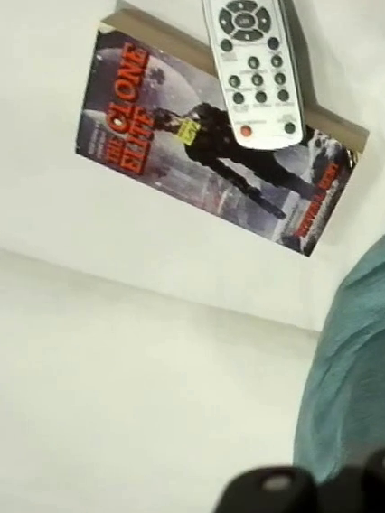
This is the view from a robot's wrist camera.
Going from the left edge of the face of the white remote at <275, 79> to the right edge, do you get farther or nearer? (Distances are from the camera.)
Nearer
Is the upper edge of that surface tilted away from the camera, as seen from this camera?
No
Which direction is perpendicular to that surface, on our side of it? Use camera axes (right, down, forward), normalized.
(-0.25, 0.42, -0.87)
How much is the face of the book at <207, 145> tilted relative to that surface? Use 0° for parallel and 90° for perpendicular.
11°
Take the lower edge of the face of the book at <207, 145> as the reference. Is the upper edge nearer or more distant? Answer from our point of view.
Nearer
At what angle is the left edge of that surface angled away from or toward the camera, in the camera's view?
21° away from the camera
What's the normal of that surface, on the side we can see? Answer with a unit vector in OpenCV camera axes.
(-0.32, 0.57, -0.76)
